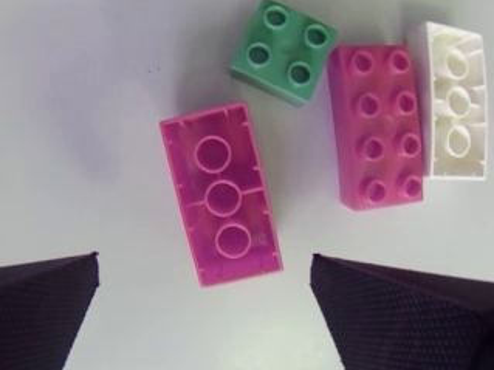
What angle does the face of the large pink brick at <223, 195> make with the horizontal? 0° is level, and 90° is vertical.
2 deg.
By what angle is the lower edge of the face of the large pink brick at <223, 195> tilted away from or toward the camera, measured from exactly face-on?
Away by 7 deg.
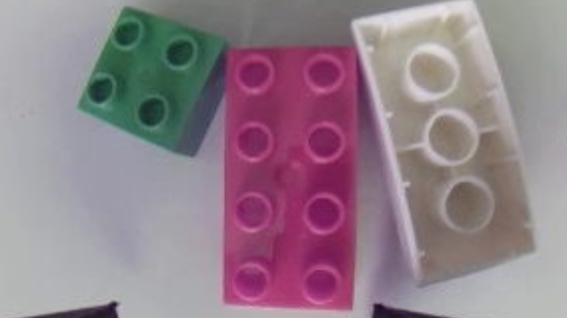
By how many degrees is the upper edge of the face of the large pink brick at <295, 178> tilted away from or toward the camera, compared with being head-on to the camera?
Away by 2 deg.
